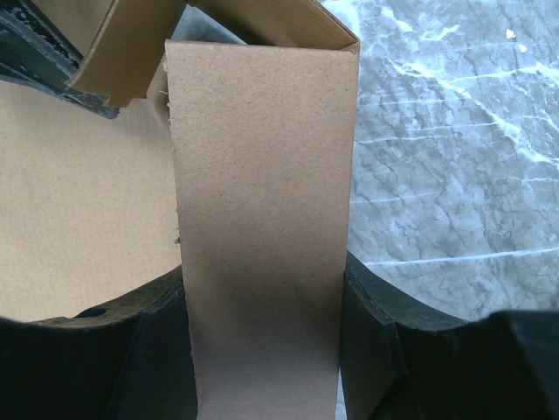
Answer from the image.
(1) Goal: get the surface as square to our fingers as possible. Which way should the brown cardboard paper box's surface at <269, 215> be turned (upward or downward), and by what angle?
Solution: Turn it downward by 32°
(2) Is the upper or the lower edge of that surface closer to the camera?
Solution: The upper edge
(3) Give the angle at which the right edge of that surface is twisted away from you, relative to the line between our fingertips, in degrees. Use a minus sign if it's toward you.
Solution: 14
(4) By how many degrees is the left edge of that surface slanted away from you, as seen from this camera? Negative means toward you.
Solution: -11
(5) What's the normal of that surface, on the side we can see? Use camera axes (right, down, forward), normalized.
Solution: (0.21, 0.31, -0.93)
